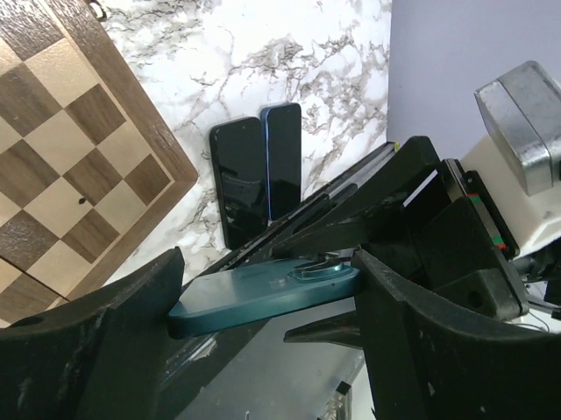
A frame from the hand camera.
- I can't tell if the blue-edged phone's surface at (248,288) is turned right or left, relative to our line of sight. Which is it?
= left
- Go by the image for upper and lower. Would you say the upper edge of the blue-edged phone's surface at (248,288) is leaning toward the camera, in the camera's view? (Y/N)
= N
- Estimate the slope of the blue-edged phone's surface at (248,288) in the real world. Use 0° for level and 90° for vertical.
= 68 degrees
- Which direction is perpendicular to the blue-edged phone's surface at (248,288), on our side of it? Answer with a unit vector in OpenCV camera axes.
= [-0.19, -0.98, 0.02]
